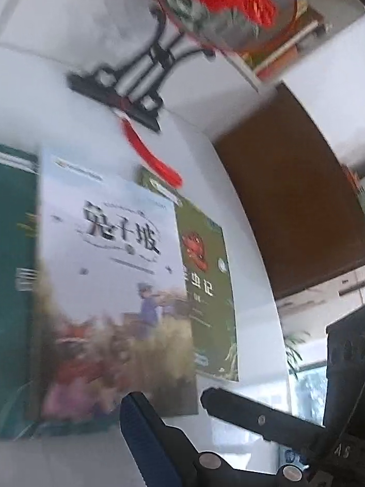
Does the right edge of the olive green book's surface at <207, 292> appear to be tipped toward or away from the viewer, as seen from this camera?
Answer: away
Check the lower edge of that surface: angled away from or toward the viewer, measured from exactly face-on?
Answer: toward
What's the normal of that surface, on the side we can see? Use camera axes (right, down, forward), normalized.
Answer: [0.76, -0.42, -0.49]
